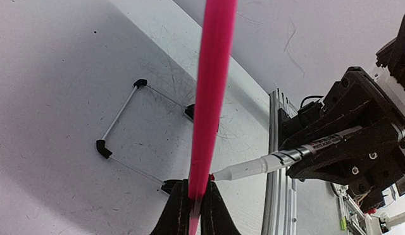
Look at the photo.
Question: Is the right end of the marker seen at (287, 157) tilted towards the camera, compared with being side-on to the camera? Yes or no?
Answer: no

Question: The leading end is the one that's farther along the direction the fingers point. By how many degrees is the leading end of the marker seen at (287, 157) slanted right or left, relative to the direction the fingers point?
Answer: 74 degrees right

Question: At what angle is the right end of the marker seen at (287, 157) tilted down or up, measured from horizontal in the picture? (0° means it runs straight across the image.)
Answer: 19 degrees up

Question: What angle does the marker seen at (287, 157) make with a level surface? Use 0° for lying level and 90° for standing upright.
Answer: 32 degrees

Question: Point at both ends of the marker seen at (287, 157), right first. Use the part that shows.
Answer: (361, 126) and (211, 179)

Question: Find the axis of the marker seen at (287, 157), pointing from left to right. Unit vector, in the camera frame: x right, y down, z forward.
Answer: (0.96, -0.15, 0.25)

